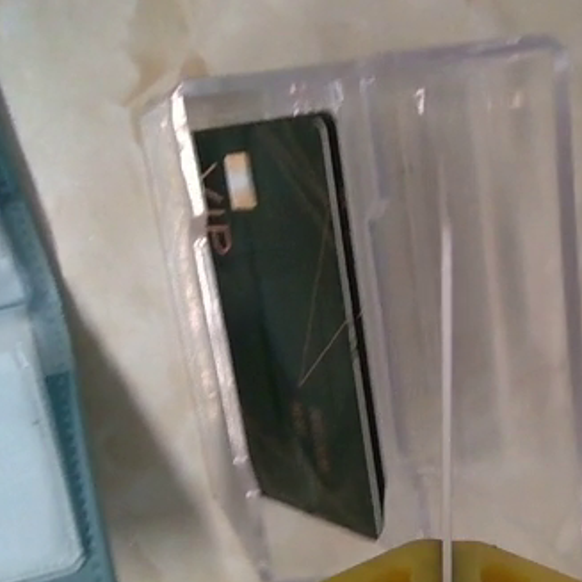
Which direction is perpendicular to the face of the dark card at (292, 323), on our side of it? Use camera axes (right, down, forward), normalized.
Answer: (-0.73, 0.26, -0.63)
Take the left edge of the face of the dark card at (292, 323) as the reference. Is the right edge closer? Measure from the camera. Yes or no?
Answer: yes
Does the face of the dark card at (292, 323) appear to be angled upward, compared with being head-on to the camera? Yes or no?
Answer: no
